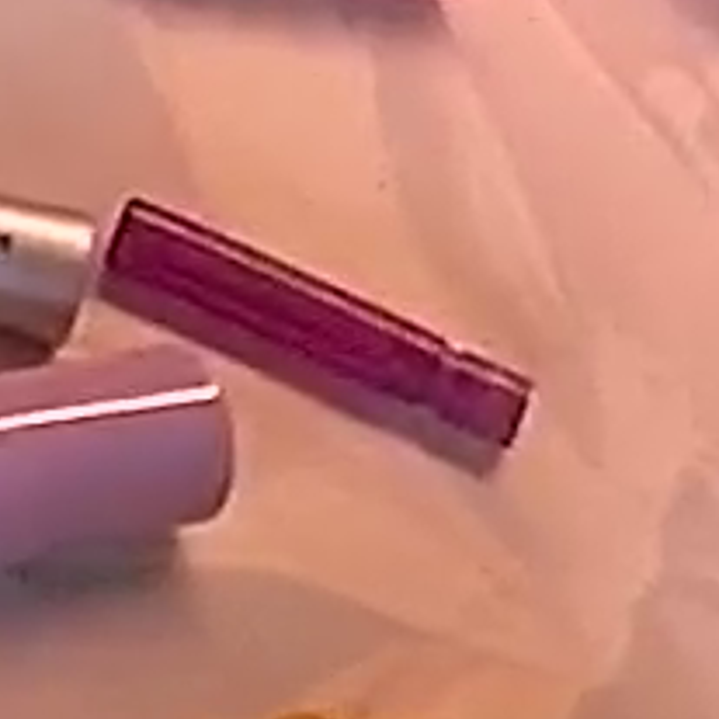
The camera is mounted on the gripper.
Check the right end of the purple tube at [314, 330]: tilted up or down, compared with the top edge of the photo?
Down
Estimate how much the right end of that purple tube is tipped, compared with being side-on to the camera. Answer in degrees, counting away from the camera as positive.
3
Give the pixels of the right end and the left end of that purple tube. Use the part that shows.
[521, 427] and [105, 239]
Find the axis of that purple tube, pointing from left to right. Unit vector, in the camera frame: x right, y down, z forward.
(0.91, 0.40, 0.07)
